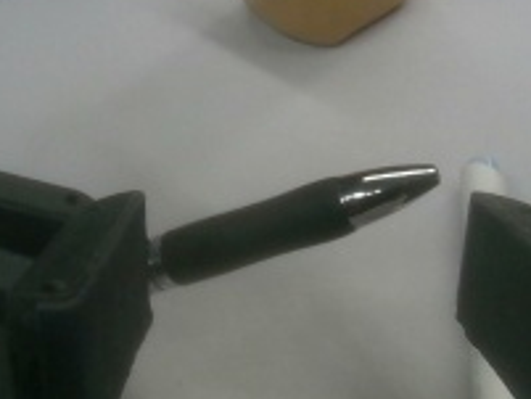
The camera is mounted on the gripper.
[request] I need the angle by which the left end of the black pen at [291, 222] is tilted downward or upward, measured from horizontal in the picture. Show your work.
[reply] Ends: left [148, 270]; right [437, 172]
Result: Down by 19°
